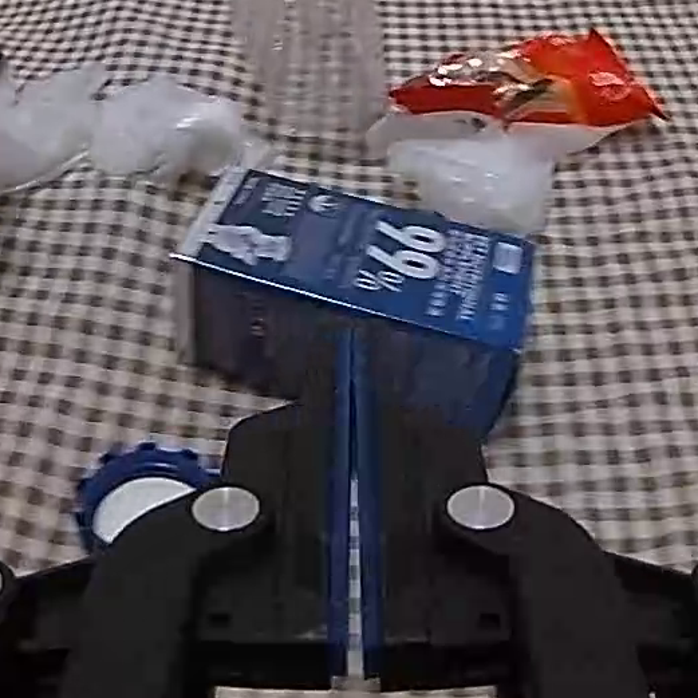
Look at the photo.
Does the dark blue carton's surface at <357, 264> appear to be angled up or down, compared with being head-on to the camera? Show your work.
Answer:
Normal (right, down, forward): (0.09, -0.58, -0.81)
Result: Up.
